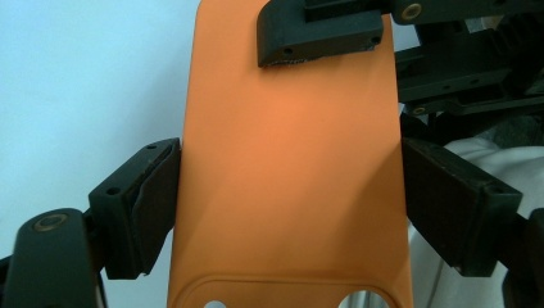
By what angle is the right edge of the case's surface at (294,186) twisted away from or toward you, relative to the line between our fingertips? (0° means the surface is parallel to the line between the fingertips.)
2° away
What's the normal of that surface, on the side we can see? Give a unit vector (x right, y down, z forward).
x=0.03, y=-0.21, z=-0.98
